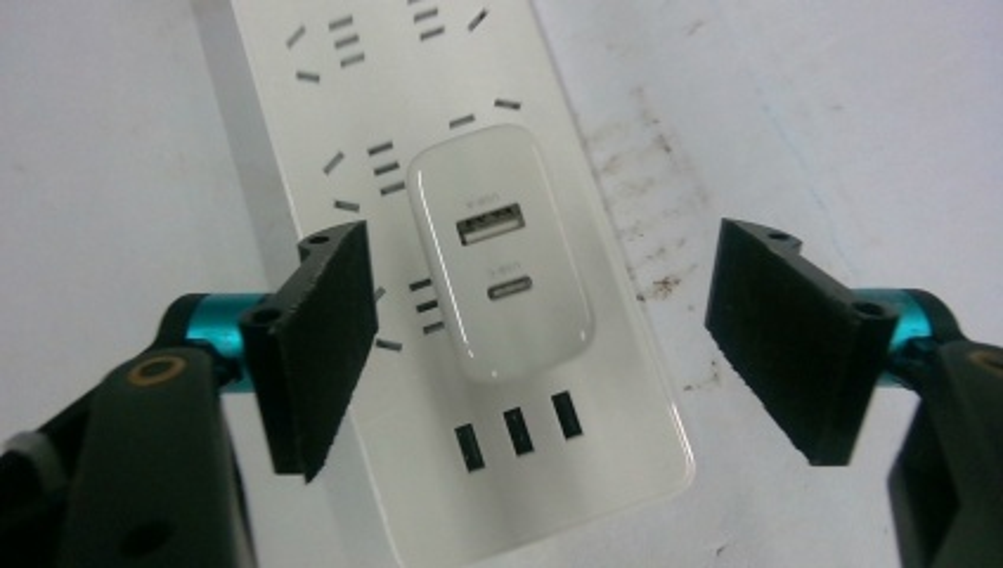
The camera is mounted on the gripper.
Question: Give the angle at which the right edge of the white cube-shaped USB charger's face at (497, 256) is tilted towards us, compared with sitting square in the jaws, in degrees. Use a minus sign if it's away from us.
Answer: 3

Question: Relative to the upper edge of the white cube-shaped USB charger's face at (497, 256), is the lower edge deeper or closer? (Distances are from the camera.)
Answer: closer

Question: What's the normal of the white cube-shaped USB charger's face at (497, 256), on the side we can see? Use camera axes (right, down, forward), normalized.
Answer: (-0.04, -0.12, -0.99)

